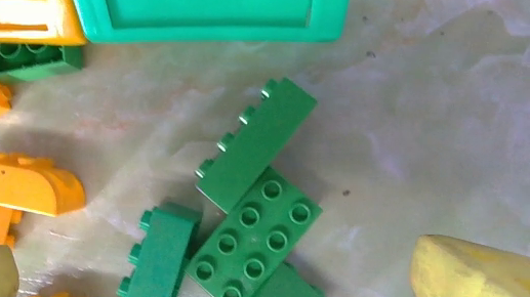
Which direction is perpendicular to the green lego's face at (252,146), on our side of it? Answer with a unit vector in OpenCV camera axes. (0.02, -0.03, -1.00)
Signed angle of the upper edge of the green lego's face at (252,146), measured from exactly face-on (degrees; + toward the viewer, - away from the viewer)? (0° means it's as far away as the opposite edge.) -2
